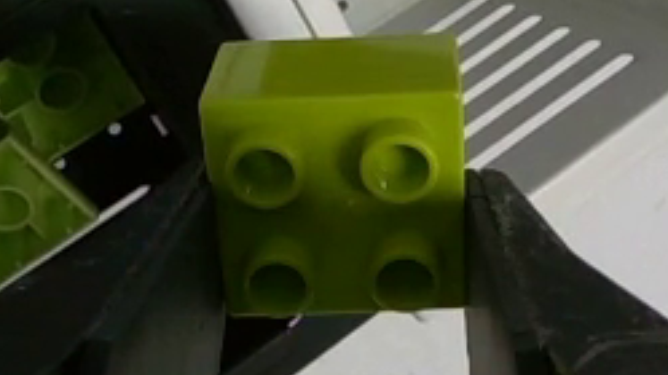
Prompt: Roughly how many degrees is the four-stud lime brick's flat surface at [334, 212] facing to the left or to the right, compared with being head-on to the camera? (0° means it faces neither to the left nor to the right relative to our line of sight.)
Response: to the left by 2°

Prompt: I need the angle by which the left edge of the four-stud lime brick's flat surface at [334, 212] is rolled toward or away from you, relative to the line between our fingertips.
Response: toward me by 2°

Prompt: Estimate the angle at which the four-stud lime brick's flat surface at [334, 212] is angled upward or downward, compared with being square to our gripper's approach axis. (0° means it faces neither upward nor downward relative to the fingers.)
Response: upward by 28°

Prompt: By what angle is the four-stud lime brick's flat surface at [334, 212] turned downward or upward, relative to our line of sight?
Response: downward by 31°

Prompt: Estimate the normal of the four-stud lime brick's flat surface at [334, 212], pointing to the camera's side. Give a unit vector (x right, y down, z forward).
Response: x=-0.03, y=0.49, z=-0.87

